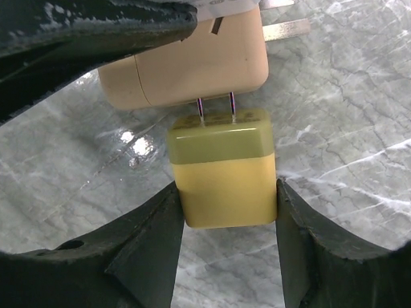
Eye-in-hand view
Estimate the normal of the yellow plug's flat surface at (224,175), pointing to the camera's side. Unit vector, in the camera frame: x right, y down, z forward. x=-0.16, y=0.23, z=-0.96
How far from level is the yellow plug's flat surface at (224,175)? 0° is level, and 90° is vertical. 6°
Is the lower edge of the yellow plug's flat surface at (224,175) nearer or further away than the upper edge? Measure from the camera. further away
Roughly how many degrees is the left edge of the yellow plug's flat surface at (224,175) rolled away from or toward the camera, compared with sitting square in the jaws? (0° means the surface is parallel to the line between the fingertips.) 2° away from the camera
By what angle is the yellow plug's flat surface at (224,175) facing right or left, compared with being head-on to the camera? 6° left
